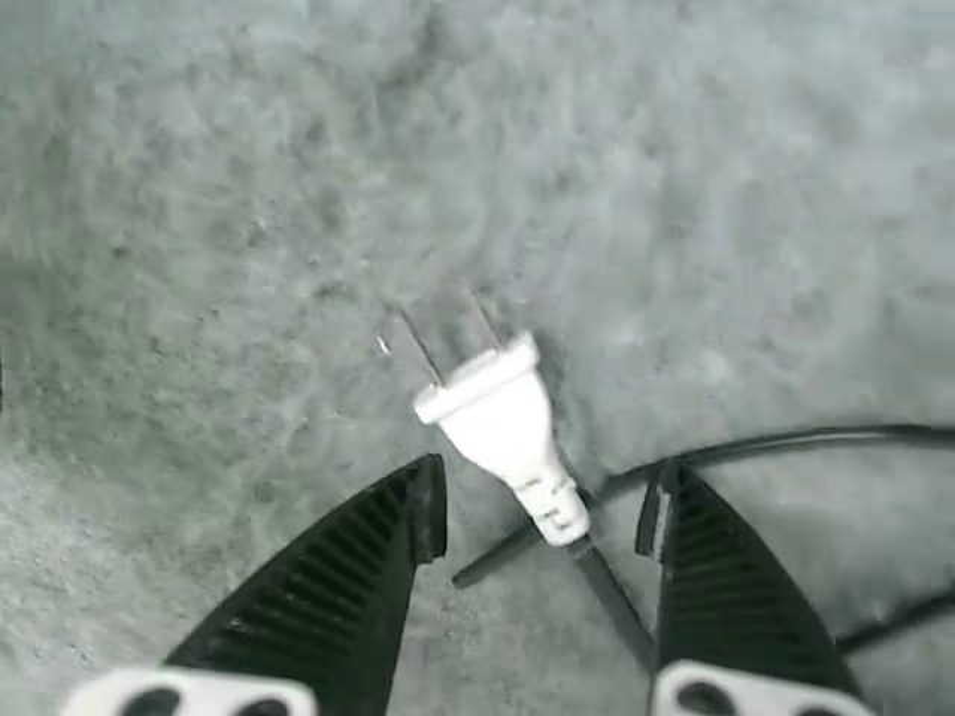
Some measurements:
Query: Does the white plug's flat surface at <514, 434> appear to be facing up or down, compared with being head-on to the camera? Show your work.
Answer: Normal (right, down, forward): [-0.08, 0.33, -0.94]
Result: Down
